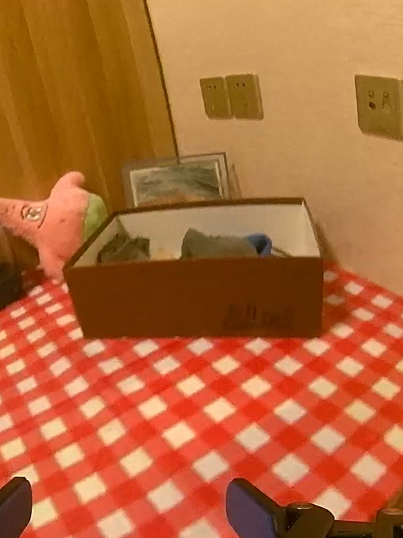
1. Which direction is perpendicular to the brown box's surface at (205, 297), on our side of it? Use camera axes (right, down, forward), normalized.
x=-0.13, y=0.45, z=-0.88
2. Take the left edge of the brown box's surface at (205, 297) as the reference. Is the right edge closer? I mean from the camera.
Yes
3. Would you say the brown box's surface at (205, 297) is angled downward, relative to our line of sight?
Yes
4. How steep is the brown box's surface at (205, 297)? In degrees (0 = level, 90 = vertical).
89°
